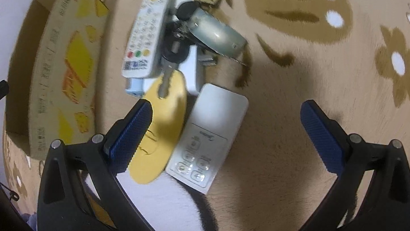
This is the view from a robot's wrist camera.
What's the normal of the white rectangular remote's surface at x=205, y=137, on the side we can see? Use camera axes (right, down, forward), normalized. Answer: [-0.29, -0.10, -0.95]
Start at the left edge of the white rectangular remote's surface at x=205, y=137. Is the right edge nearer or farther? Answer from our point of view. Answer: Nearer.
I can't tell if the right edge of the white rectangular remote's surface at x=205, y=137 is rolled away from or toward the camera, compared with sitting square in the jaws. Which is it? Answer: Toward.
